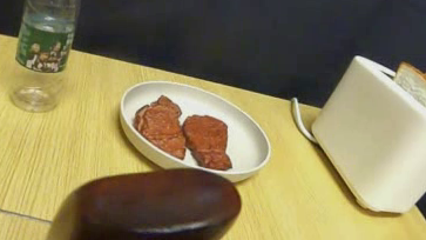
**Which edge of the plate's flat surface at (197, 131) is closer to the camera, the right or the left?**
Left

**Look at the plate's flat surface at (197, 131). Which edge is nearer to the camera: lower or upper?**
Lower

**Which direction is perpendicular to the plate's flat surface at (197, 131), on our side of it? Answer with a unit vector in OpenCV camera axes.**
[0.40, -0.77, -0.49]

